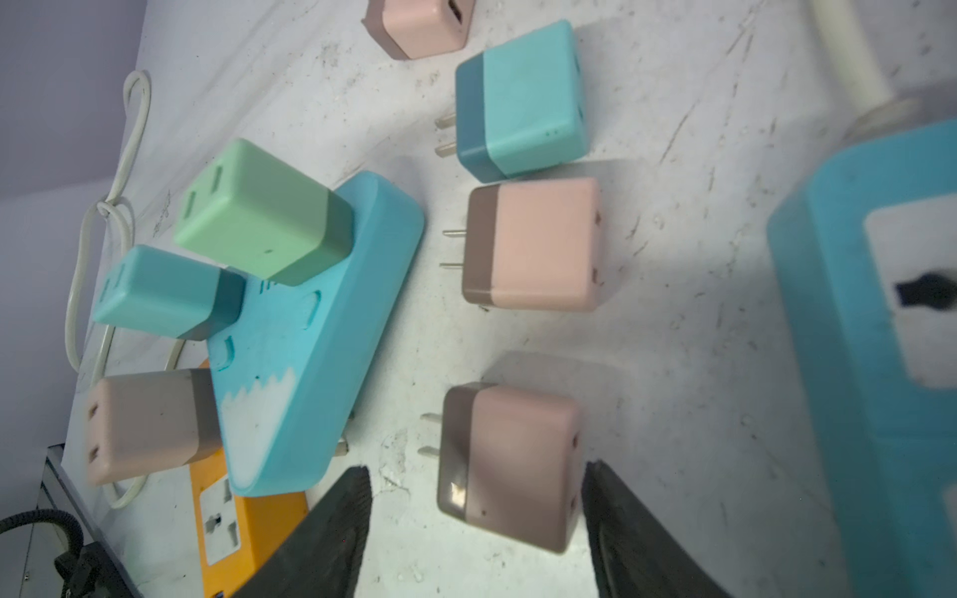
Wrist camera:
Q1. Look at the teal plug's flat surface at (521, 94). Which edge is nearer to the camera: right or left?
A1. The right edge

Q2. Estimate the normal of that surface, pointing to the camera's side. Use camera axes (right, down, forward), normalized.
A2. [-0.42, -0.07, -0.91]

